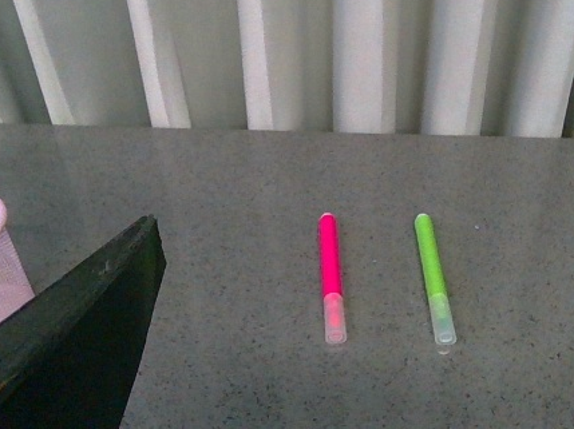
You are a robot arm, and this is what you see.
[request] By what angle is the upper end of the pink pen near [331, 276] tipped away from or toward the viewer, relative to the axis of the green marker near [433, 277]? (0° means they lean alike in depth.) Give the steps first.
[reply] Ends: upper [326, 213]; lower [336, 344]
Axis, lower to upper (right, down, forward): (0.01, -0.66, 0.75)
Other ends: upper [421, 214]; lower [447, 345]
Other axis, lower to upper: (0.07, -0.66, 0.74)
Result: 0°
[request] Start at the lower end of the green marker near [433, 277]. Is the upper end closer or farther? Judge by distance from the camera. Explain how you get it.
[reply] Ends: upper [421, 214]; lower [447, 345]
Axis, lower to upper (right, down, forward): (0.07, -0.66, 0.74)
Result: Farther
